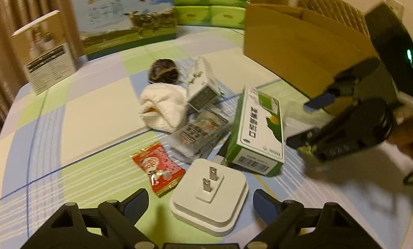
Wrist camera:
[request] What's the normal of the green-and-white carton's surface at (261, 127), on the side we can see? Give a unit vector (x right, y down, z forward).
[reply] (0.28, -0.66, -0.70)
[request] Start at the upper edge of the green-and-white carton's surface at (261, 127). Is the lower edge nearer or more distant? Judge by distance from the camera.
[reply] nearer
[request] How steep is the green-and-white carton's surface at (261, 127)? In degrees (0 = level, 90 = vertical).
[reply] 17 deg
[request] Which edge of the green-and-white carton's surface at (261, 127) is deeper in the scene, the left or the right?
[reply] right
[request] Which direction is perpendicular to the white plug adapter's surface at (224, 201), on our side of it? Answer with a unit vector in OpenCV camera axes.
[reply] (0.05, -0.72, -0.70)
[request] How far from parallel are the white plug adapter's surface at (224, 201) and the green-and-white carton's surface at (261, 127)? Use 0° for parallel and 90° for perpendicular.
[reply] 14 deg
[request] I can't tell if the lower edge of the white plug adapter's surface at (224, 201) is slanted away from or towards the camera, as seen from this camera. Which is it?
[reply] towards
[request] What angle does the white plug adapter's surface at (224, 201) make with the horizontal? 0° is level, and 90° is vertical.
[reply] 3 deg
